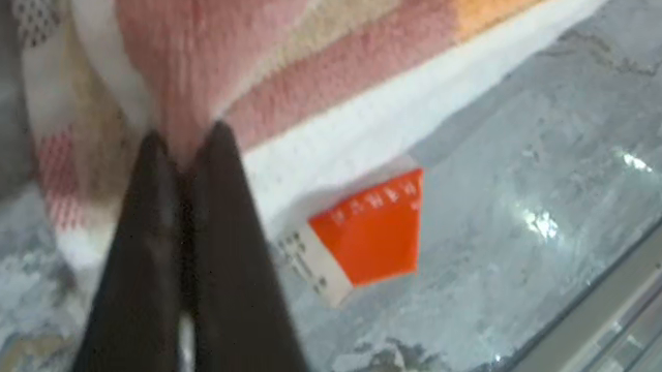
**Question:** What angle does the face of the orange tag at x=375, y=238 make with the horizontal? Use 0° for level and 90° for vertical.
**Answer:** 9 deg

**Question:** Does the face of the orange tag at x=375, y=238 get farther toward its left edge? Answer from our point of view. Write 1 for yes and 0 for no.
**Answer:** 0

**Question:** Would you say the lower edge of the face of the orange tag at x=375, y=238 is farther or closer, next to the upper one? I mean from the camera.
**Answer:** farther

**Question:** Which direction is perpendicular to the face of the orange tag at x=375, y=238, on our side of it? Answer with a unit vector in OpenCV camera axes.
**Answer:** [0.56, 0.55, -0.62]

